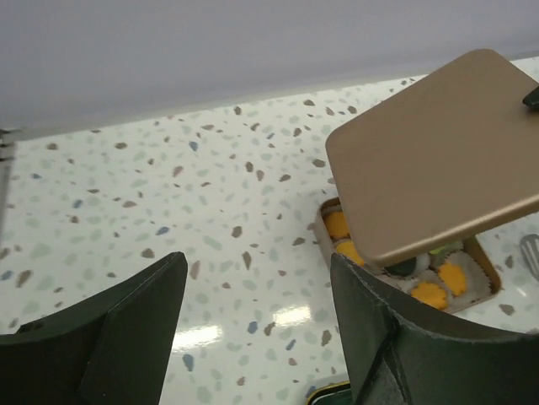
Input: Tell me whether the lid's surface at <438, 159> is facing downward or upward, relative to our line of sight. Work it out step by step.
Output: Normal (right, down, forward): [-0.56, -0.53, -0.64]
Result: upward
